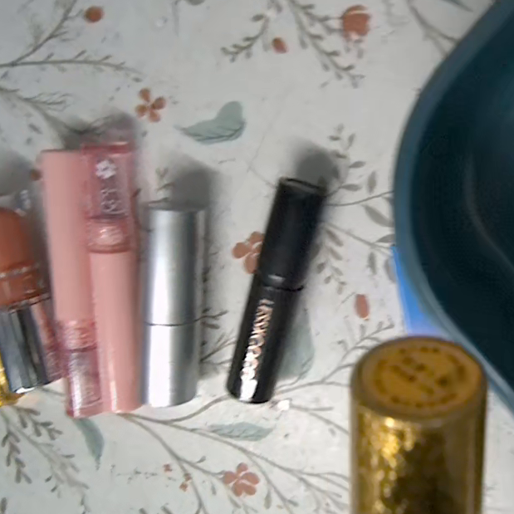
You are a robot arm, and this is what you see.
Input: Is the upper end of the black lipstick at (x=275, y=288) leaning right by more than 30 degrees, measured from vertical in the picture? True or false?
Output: false
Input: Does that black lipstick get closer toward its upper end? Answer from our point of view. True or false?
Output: true
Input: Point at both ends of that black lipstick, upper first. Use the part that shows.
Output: (x=305, y=181) and (x=244, y=401)
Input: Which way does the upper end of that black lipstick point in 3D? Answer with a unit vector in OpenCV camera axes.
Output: x=0.25, y=-0.93, z=-0.28
